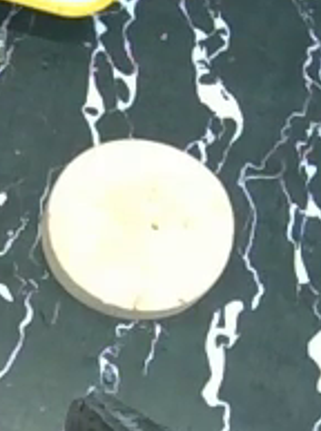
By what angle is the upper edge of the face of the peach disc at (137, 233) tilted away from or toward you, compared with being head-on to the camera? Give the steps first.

Normal (right, down, forward): (0.22, -0.34, -0.91)
Result: away by 19°

